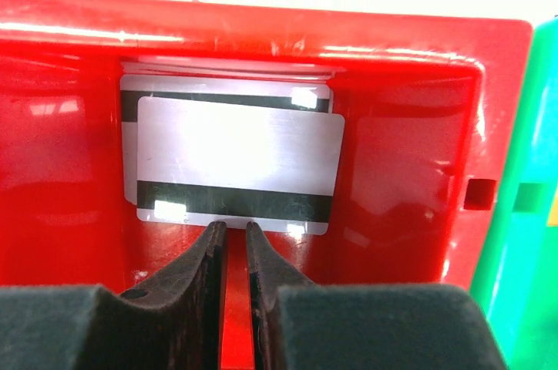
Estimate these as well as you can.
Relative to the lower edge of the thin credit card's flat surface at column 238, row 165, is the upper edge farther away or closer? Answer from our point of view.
Closer.
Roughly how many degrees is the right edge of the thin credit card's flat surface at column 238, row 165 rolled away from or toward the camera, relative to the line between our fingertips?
0°.
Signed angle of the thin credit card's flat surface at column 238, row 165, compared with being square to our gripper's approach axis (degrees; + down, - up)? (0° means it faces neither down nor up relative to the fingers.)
-33
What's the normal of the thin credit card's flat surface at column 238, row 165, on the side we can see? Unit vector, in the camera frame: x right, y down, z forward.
(0.09, 0.28, -0.96)
